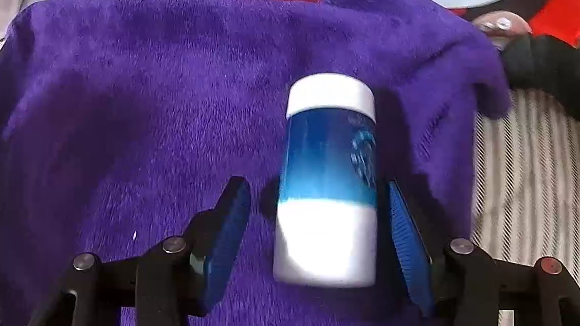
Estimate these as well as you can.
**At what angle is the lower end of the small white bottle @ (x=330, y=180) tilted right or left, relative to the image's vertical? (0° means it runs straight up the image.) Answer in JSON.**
{"direction": "left", "degrees": 2}

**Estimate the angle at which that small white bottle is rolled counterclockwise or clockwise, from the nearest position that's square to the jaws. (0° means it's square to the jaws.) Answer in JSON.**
{"direction": "clockwise", "degrees": 4}

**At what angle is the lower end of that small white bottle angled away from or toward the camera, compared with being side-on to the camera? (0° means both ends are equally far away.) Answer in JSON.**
{"direction": "toward", "degrees": 17}

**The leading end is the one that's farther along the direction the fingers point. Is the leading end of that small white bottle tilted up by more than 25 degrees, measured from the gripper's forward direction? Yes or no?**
yes

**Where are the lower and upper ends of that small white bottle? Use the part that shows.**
(x=325, y=286) and (x=333, y=73)

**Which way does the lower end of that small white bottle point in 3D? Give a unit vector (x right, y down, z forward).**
x=-0.08, y=0.95, z=-0.31

